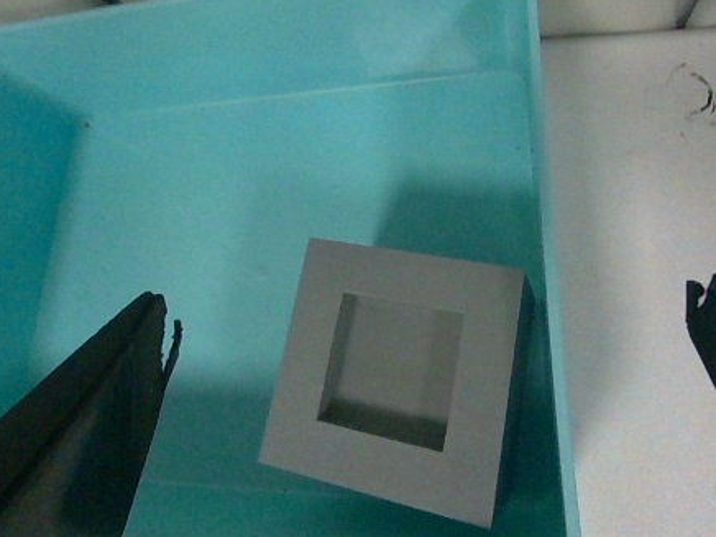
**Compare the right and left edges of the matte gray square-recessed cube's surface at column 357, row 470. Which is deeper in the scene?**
left

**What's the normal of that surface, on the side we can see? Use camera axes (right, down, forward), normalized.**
x=-0.29, y=-0.20, z=-0.93

